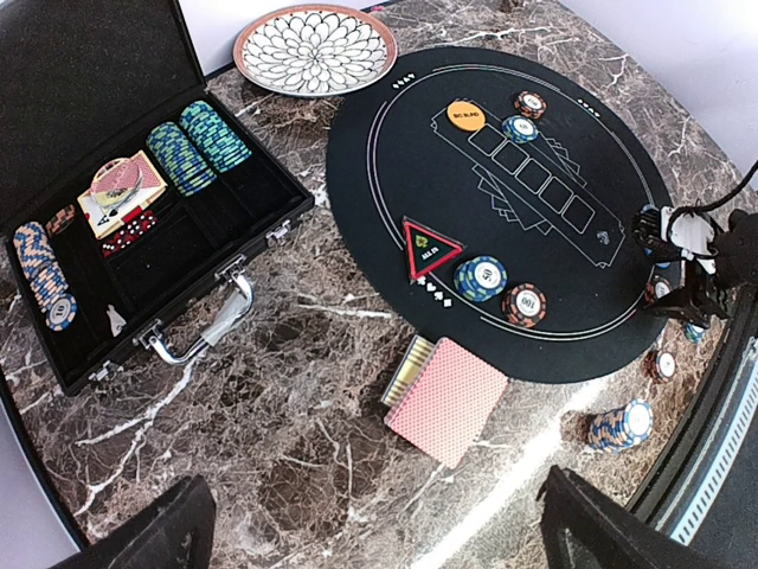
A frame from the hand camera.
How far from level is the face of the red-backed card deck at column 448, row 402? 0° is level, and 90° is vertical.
0°.
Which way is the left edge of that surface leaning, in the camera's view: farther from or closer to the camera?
Closer.
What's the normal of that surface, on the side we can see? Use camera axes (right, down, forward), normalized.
(0.12, -0.34, -0.93)
